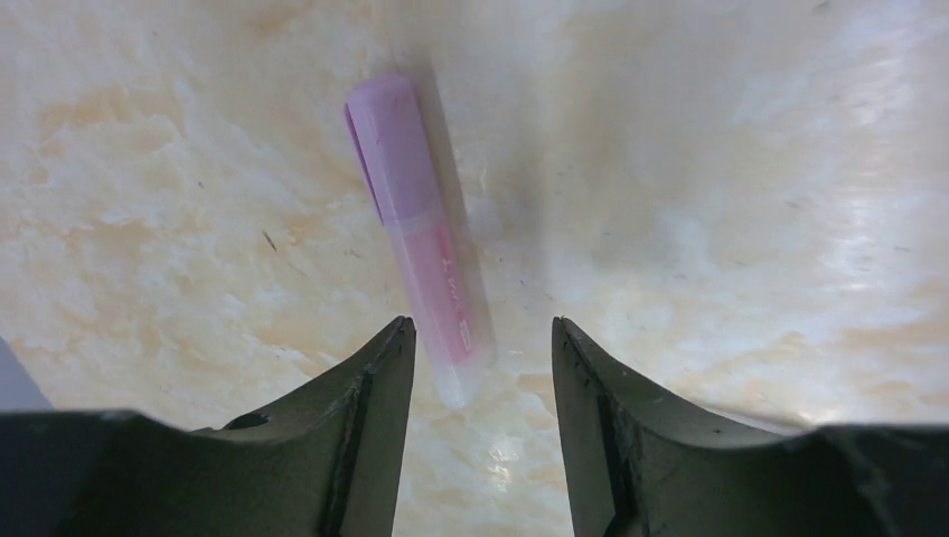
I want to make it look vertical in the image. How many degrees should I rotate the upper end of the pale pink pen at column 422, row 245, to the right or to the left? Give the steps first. Ends: upper column 373, row 79; lower column 470, row 403
Result: Turn it to the right by 17 degrees
